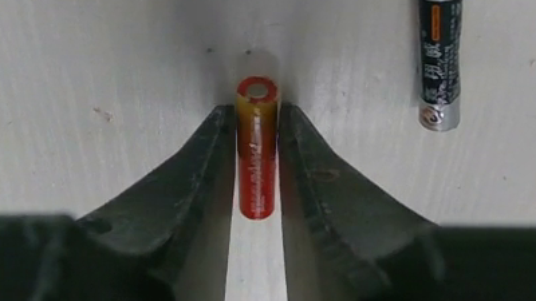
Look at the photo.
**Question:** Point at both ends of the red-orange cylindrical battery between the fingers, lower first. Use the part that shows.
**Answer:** (257, 218) and (258, 76)

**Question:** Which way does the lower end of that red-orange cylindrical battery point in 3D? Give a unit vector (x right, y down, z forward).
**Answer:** (-0.01, 0.77, 0.63)

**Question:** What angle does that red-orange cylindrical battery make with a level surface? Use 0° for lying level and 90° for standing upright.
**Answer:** 6°.

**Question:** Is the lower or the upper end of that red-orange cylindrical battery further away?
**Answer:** Lower.

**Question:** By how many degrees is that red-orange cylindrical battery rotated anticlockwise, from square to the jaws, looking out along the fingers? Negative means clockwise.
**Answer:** -1

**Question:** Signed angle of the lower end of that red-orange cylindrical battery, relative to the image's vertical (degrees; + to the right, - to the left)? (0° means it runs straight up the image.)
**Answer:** 0

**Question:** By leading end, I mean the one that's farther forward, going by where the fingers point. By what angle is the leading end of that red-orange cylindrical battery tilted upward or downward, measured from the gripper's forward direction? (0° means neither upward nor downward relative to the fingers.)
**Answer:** Up by 69°.

